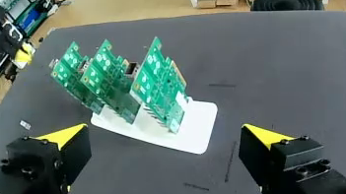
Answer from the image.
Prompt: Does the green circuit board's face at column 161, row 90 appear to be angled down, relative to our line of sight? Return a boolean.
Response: true

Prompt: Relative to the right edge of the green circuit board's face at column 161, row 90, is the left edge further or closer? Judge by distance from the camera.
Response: closer

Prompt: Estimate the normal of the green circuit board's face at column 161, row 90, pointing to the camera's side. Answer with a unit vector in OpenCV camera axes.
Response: (0.89, 0.12, -0.45)

